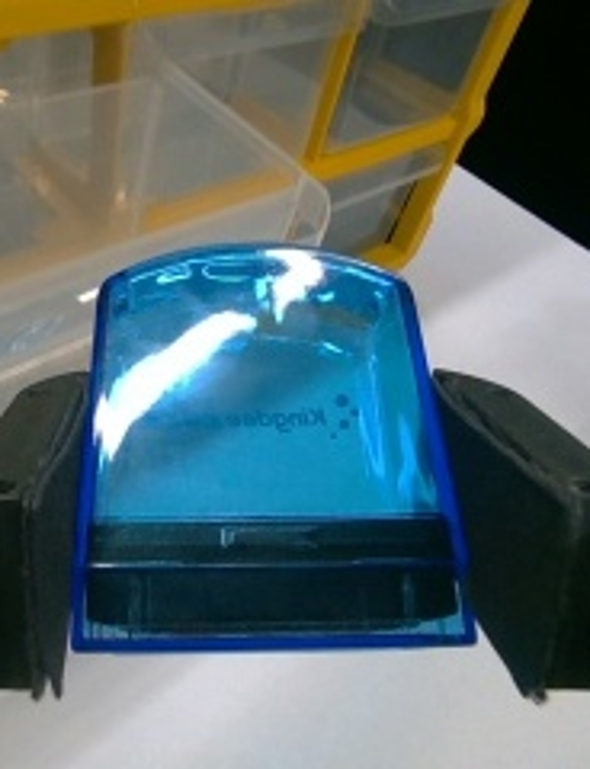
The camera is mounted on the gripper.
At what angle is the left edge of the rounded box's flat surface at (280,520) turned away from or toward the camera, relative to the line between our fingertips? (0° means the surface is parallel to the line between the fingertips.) away from the camera by 2 degrees
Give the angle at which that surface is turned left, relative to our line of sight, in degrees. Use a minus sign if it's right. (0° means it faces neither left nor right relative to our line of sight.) -6
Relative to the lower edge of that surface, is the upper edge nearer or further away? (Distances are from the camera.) further away
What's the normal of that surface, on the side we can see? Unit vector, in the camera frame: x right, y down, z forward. (0.11, -0.42, -0.90)
